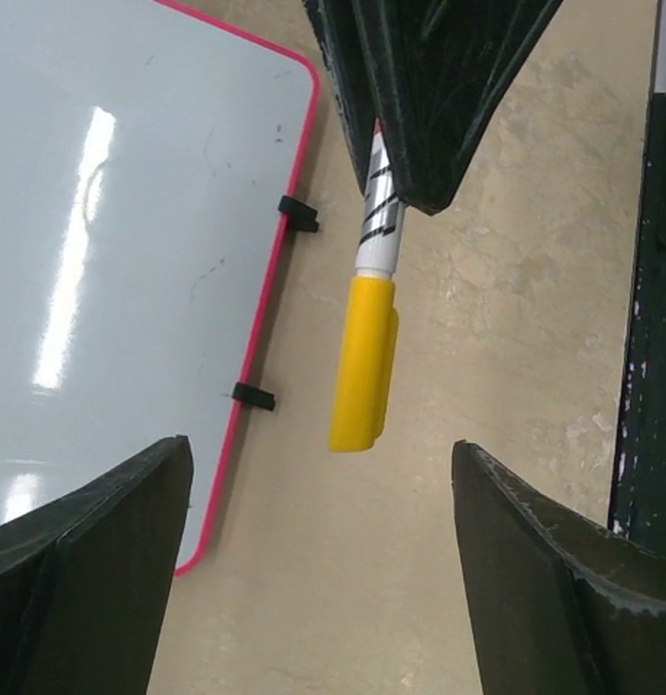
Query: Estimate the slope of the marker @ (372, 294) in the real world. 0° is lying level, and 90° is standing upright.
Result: 12 degrees
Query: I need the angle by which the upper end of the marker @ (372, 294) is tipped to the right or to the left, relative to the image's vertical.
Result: right by 5 degrees
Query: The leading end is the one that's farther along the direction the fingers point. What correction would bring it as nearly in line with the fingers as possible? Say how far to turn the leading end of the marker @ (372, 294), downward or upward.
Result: turn it down by 42 degrees
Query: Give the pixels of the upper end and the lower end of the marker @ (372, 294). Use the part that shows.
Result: (388, 127) and (358, 453)
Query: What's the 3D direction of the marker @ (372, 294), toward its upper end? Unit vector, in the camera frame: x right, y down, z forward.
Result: [0.09, -1.00, 0.01]
